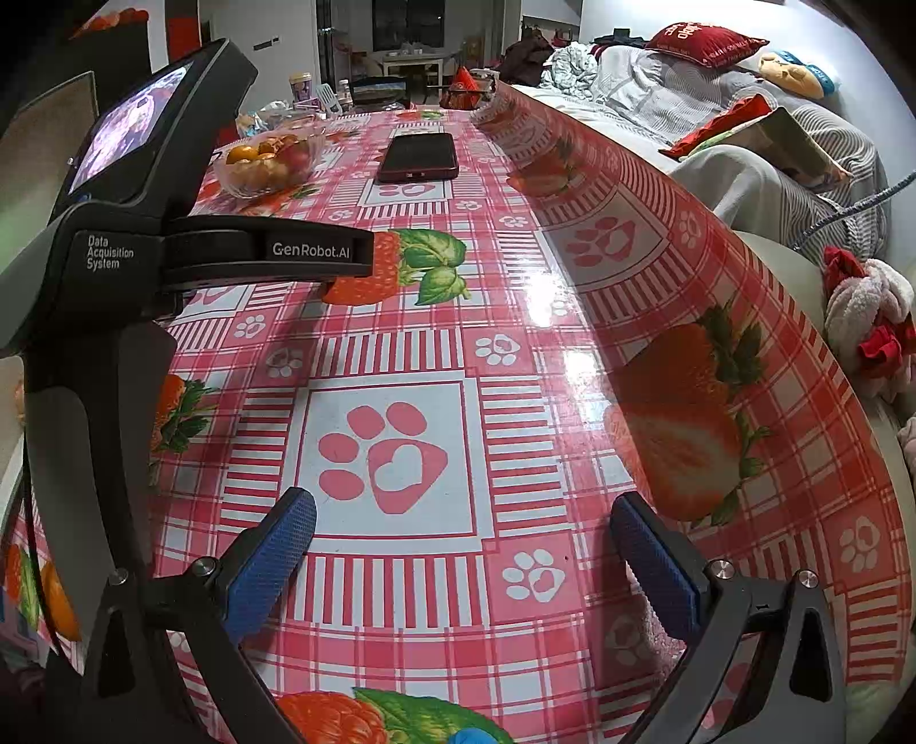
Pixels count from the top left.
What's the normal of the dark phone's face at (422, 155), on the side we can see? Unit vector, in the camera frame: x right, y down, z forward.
x=0.02, y=-0.62, z=-0.79
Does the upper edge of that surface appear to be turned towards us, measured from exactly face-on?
no
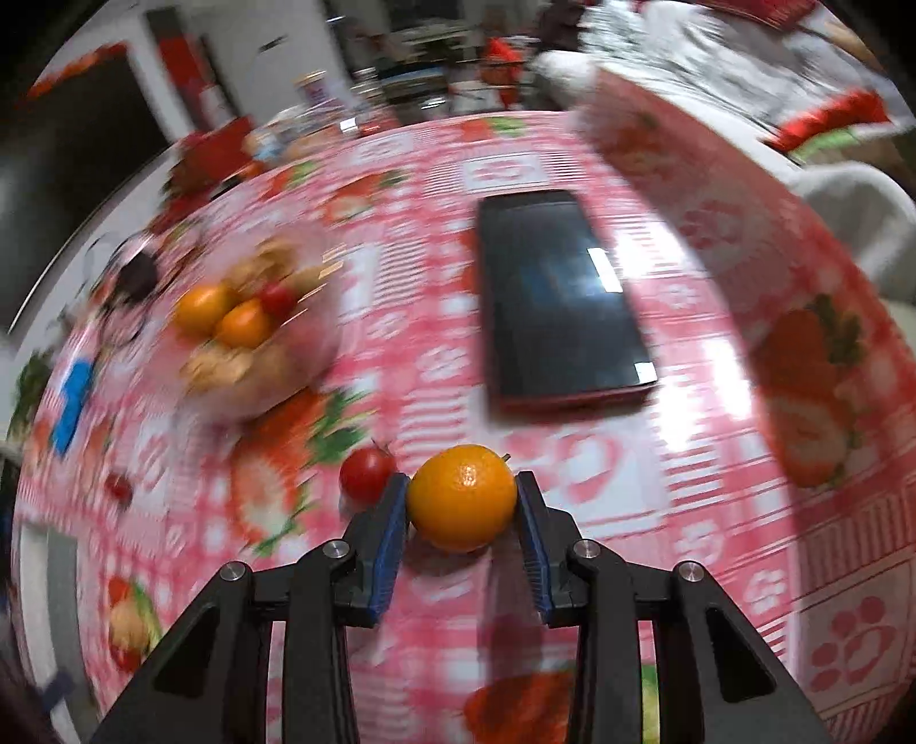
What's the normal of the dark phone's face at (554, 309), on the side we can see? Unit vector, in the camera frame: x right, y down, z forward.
x=-0.18, y=-0.53, z=-0.83
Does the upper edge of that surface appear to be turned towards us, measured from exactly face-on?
no
